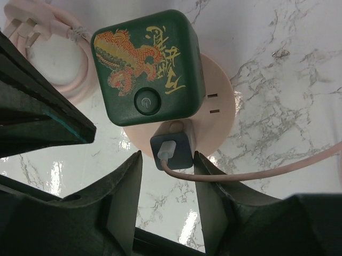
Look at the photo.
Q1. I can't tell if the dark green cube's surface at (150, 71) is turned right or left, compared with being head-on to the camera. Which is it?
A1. left

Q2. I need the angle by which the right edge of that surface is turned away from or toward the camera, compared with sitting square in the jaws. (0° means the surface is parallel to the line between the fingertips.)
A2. 13 deg toward

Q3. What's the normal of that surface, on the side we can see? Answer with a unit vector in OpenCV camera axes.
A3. [-0.21, 0.24, -0.95]

